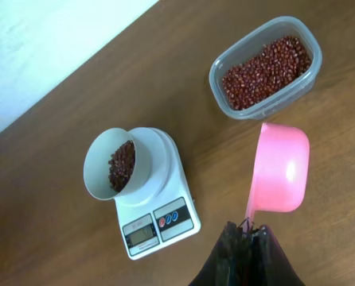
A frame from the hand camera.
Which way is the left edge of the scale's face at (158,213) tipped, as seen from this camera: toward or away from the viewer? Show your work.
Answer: Normal (right, down, forward): (-0.57, -0.10, -0.81)
Result: away from the viewer
